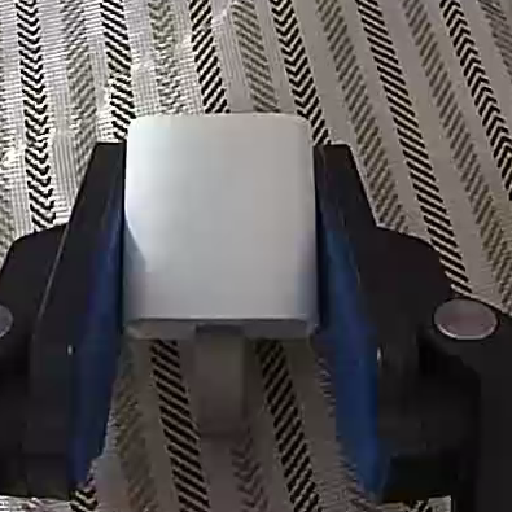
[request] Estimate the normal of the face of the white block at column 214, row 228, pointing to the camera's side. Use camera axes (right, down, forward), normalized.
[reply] [0.05, -0.16, -0.99]
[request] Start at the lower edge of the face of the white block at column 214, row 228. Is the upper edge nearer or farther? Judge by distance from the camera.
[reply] farther
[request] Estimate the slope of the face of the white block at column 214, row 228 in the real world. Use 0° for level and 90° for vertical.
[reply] 5°
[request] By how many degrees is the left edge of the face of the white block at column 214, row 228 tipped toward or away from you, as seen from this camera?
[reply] 0°
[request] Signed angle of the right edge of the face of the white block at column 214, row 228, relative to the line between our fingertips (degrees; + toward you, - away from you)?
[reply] 1
